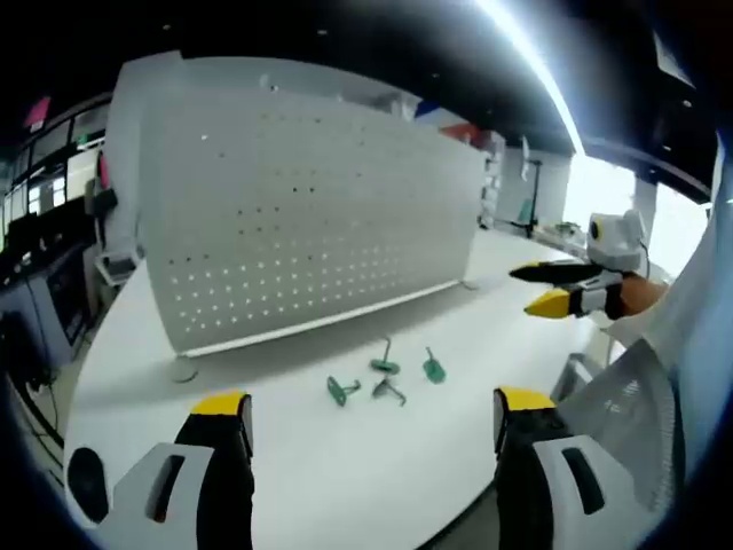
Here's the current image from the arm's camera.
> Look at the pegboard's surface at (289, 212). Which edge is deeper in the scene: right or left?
right
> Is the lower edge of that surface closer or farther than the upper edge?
farther
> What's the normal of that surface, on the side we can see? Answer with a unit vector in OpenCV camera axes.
x=0.58, y=0.35, z=-0.74
